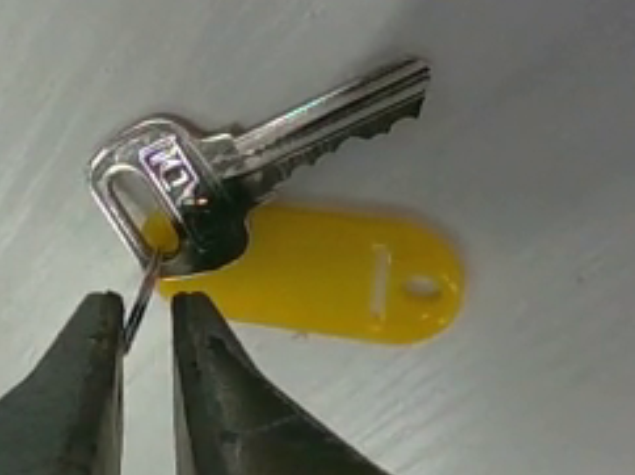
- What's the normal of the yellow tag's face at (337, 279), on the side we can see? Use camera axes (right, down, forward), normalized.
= x=-0.14, y=0.55, z=-0.82
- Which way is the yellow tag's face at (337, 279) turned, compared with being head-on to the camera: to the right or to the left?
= Left
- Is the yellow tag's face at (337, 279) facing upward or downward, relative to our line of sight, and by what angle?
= Down by 36°
